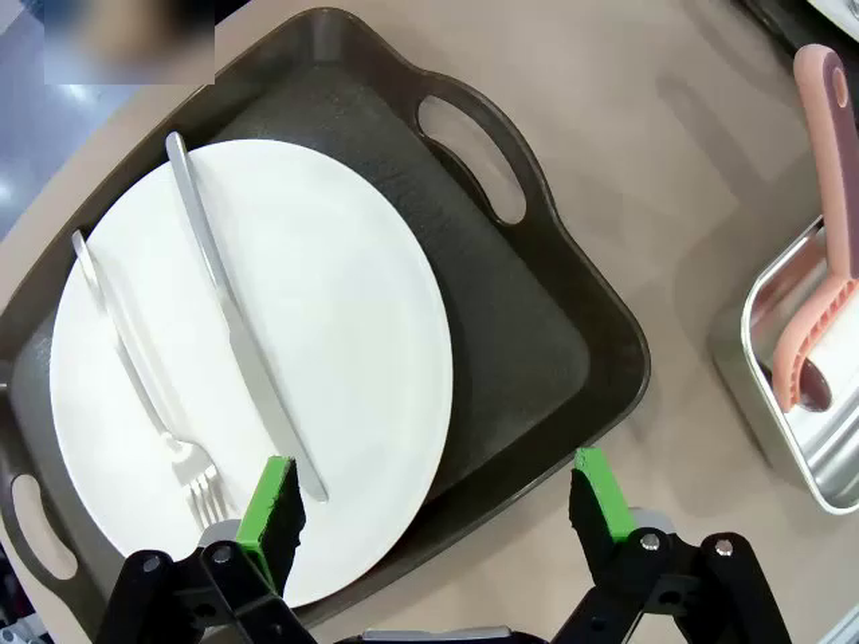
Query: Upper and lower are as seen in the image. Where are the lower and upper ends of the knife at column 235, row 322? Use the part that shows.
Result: column 318, row 504 and column 171, row 133
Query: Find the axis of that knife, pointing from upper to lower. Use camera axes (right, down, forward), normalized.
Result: x=0.43, y=0.90, z=-0.07
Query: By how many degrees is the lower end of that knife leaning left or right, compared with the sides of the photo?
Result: 22 degrees right.
